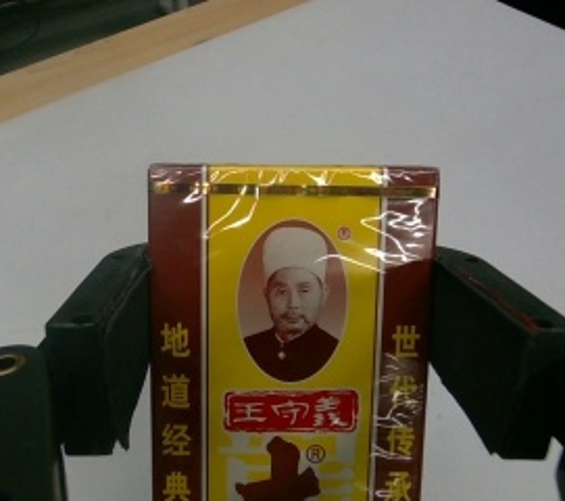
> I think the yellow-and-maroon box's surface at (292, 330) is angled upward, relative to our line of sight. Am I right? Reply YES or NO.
NO
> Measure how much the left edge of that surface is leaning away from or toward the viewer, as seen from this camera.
toward the viewer by 7°
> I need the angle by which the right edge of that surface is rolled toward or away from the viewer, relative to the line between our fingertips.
away from the viewer by 1°
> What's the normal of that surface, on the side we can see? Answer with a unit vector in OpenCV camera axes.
(0.10, 0.08, -0.99)
